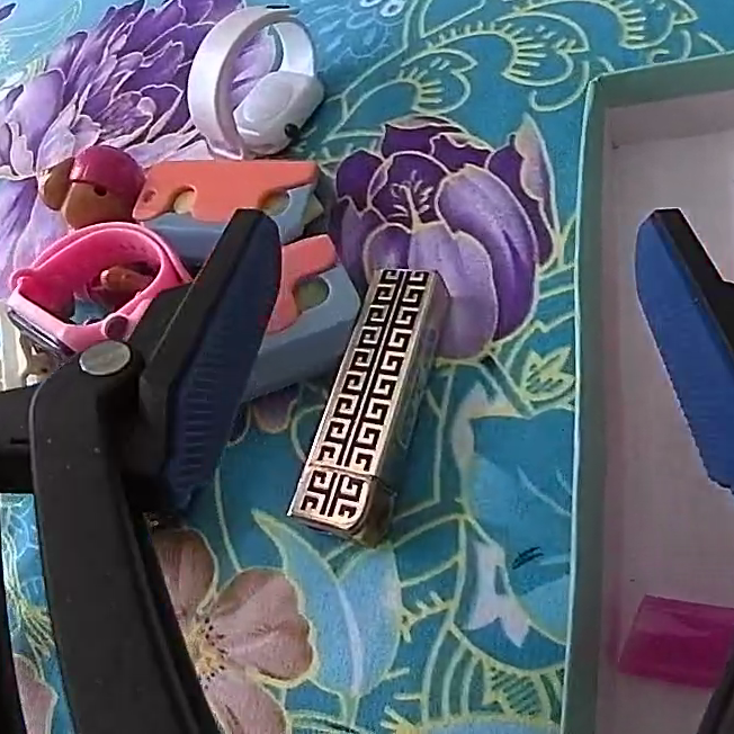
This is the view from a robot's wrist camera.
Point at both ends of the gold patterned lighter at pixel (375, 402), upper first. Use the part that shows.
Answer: (416, 267) and (334, 535)
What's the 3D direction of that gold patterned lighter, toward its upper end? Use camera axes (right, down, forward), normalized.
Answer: (0.28, -0.89, 0.34)
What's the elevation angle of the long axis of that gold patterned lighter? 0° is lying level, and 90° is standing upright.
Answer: 3 deg
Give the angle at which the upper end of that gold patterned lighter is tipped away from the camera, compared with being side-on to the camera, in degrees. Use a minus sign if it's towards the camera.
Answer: 18
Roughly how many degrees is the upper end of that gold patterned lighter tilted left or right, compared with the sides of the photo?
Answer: 17 deg right
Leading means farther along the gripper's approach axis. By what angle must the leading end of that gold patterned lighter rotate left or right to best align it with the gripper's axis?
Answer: turn it 14 deg left
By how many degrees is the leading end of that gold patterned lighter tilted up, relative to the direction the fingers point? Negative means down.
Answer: 26
